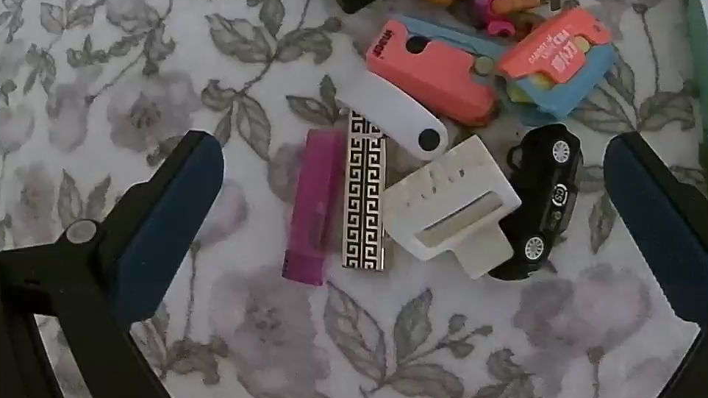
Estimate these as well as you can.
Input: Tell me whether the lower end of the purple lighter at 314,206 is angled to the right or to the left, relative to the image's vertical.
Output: Left
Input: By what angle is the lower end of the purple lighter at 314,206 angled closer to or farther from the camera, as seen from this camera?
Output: 7° closer
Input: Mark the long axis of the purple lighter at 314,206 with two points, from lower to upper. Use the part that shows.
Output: 300,282 and 330,129
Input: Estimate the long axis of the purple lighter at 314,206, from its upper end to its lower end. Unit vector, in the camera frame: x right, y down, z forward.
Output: (-0.18, 0.97, -0.15)
